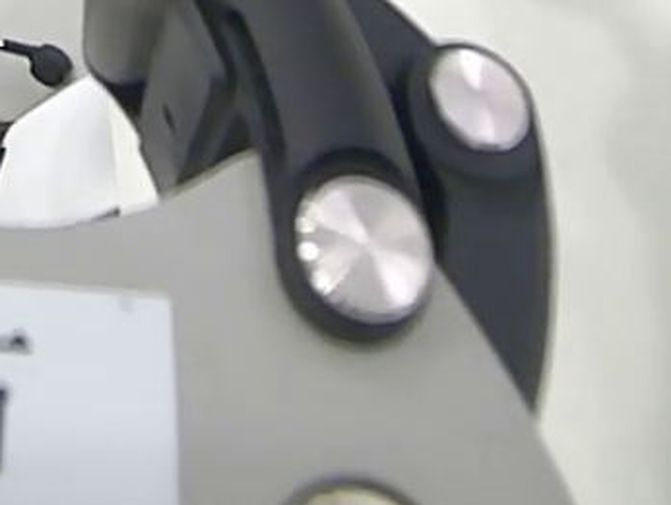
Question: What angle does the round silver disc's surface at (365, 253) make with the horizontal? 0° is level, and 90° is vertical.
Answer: 63 degrees

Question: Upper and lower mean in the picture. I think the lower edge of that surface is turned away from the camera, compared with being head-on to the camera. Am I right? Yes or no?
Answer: No

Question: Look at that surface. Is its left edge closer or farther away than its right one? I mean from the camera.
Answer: Closer

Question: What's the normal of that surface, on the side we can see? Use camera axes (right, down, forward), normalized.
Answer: [0.19, -0.61, -0.77]

